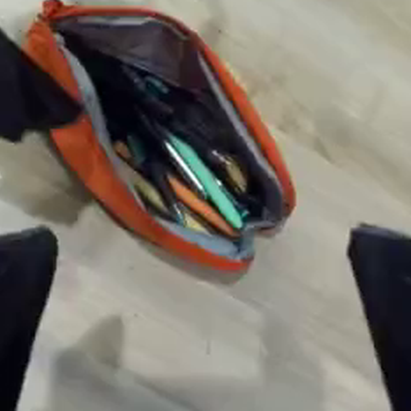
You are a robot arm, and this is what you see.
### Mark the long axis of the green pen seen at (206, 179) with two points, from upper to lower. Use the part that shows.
(170, 131) and (242, 227)

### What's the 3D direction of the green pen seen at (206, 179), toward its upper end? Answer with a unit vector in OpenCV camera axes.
[-0.60, -0.80, 0.02]

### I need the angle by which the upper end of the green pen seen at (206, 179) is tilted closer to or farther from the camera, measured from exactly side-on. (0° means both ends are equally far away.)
farther from the camera by 3°

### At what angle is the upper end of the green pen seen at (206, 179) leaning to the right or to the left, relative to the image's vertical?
to the left by 37°

